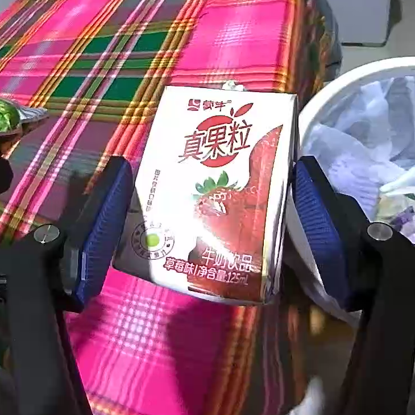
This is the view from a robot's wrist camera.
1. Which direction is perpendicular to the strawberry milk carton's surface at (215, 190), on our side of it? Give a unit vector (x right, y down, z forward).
(-0.26, -0.19, -0.95)
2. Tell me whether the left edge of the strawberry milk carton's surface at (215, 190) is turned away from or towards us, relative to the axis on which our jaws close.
away
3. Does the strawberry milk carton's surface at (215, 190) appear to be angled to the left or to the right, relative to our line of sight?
left
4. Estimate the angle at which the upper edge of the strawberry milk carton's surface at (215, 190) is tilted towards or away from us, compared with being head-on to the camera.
away by 14°
